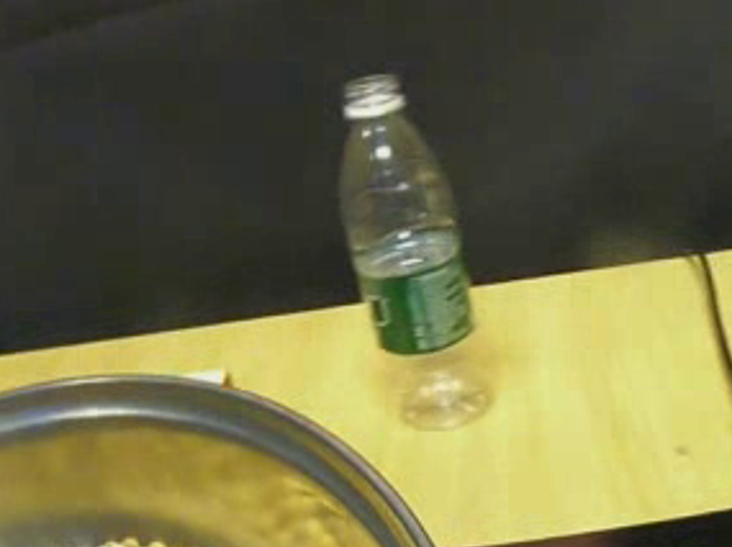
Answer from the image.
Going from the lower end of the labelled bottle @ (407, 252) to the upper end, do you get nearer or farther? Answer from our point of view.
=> nearer
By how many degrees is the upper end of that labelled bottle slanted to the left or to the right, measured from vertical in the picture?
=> left by 13°
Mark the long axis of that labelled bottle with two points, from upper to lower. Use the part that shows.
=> (370, 76) and (450, 428)
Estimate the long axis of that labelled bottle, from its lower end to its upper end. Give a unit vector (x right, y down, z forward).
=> [-0.21, -0.94, -0.28]
